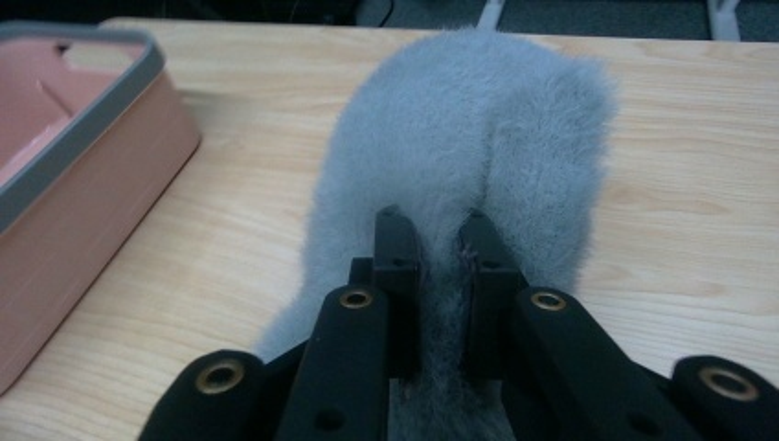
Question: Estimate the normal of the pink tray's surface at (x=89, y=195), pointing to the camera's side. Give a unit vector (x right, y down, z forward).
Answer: [0.96, 0.23, -0.17]

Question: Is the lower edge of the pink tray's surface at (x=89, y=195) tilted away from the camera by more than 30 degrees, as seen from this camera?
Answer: no

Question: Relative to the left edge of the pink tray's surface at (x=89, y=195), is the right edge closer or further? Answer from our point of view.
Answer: further

